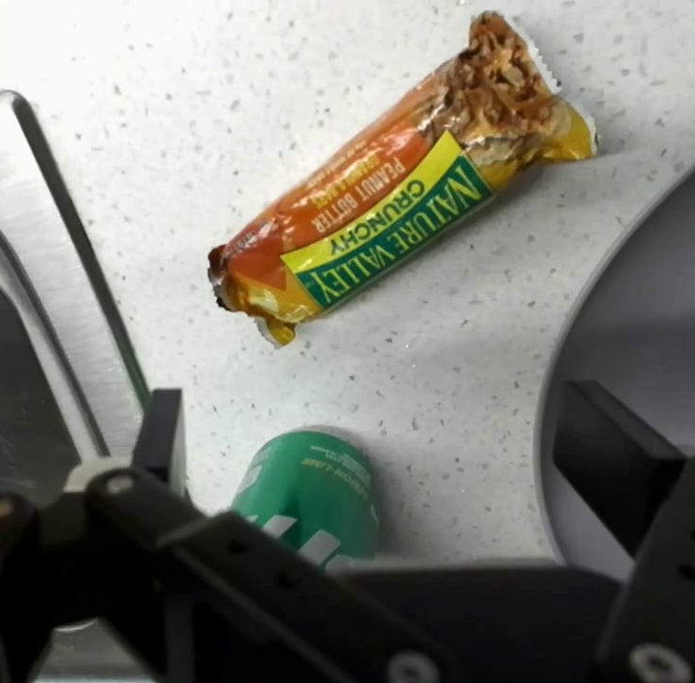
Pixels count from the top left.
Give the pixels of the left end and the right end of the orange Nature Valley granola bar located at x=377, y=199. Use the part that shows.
x=229, y=315 and x=550, y=64
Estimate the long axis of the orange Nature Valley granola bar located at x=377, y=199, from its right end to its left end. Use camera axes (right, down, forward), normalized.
(-0.78, 0.54, 0.33)
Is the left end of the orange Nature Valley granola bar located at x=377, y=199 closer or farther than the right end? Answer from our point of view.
farther
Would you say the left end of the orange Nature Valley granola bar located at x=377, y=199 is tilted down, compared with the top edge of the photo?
yes
